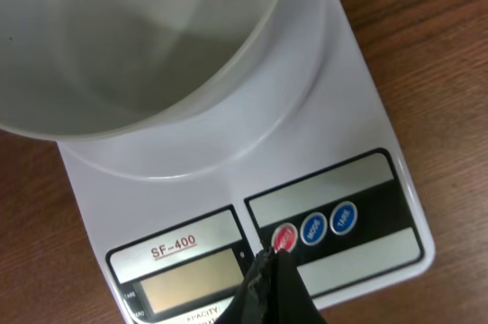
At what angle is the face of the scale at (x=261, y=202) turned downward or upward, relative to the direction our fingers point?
Up by 23°.
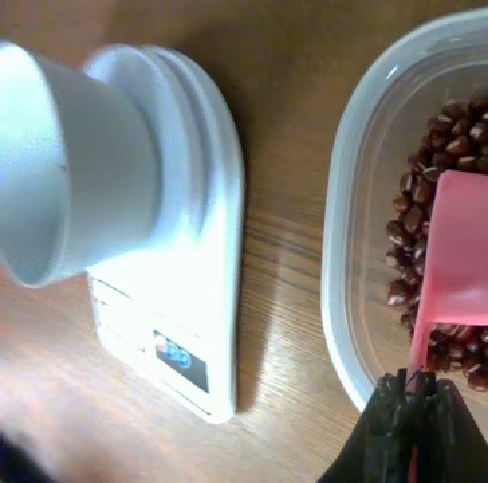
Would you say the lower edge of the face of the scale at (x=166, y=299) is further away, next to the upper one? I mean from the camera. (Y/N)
Y
